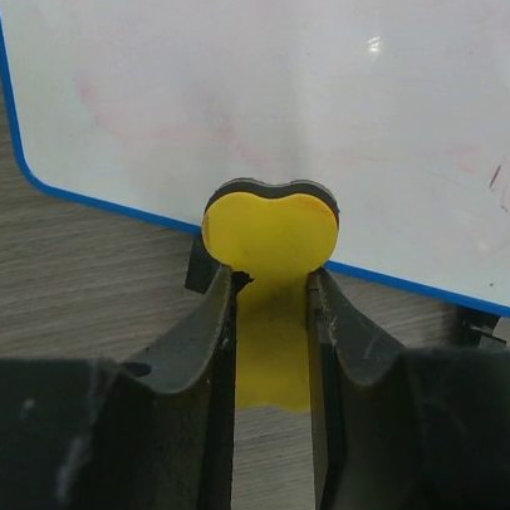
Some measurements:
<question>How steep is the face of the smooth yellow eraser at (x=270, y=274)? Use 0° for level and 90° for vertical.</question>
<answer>30°</answer>
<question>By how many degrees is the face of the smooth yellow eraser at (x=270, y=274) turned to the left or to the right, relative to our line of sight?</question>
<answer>to the left by 3°</answer>
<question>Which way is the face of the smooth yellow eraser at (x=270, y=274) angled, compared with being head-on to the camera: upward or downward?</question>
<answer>downward</answer>
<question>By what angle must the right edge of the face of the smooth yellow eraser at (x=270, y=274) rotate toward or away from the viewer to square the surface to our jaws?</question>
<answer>turn it away from the viewer by 1°</answer>
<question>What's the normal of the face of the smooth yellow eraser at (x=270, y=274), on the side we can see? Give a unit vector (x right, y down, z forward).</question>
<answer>[-0.08, 0.33, -0.94]</answer>
